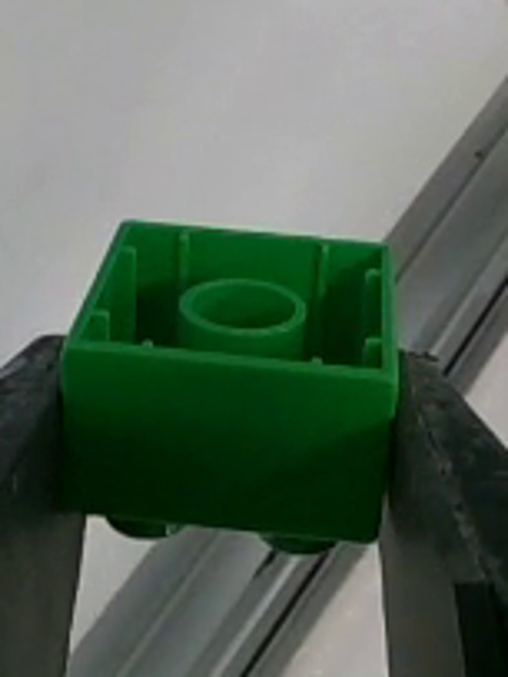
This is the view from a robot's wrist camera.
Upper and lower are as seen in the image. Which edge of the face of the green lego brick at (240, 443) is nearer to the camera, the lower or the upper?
Upper.
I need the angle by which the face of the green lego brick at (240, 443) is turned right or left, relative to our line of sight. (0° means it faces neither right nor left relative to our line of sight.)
4° left.
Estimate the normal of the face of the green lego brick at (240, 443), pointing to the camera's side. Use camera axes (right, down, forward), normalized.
x=-0.05, y=0.49, z=-0.87
